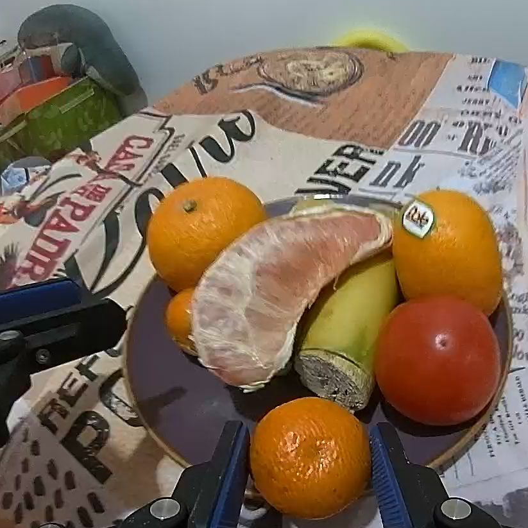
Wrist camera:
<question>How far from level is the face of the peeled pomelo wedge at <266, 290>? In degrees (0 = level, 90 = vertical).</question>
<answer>27 deg</answer>
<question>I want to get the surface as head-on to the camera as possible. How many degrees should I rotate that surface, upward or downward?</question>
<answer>Turn it down by 23 deg</answer>
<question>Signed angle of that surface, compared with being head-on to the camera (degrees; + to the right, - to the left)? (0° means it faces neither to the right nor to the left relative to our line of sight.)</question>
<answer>7</answer>
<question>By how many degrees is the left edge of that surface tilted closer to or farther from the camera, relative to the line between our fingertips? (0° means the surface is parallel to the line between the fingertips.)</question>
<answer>Closer by 12 deg</answer>
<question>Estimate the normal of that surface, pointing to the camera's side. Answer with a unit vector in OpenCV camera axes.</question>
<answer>x=0.12, y=-0.45, z=-0.89</answer>
